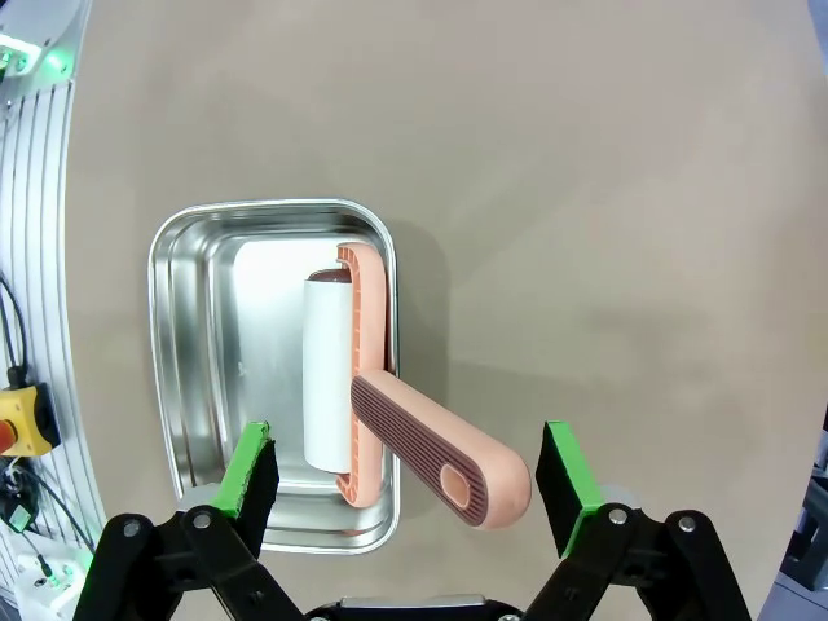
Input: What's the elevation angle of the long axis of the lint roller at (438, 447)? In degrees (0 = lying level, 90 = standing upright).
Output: 61°
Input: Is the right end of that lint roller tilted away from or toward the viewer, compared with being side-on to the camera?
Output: toward the viewer
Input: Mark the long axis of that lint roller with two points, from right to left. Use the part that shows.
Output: (521, 516) and (356, 376)
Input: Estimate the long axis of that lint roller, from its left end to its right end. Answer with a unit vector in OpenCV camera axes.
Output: x=0.46, y=0.19, z=-0.87
